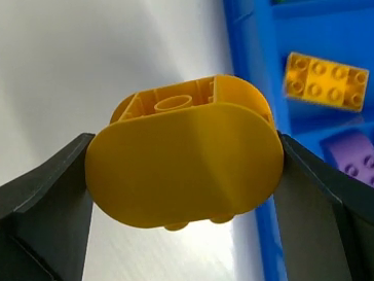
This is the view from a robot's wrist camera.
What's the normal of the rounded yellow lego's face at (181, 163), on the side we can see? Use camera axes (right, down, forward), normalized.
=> [-0.06, 0.37, -0.93]
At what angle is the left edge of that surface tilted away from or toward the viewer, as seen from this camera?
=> 5° away from the viewer
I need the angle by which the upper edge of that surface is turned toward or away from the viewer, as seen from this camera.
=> 25° toward the viewer
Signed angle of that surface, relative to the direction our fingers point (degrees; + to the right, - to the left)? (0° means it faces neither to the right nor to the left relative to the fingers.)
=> -4
